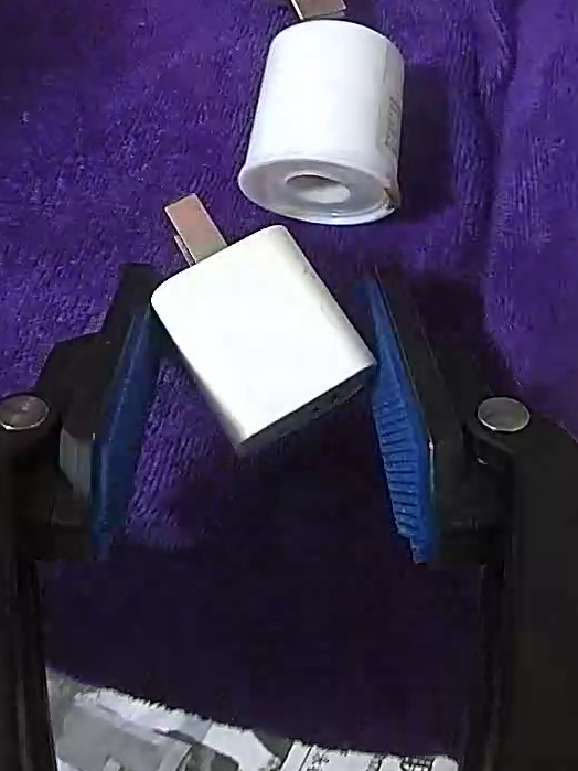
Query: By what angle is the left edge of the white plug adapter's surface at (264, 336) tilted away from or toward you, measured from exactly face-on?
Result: 6 degrees away
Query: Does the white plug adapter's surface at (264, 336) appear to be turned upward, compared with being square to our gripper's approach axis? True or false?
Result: True
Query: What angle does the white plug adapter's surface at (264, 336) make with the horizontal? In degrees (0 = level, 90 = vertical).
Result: 3 degrees
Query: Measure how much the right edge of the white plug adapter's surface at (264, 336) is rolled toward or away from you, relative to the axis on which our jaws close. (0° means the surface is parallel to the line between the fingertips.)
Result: 6 degrees toward
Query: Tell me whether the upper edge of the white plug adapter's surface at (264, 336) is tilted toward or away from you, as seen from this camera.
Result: Away
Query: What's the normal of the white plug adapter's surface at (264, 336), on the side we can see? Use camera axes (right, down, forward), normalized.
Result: x=-0.06, y=-0.09, z=-0.99
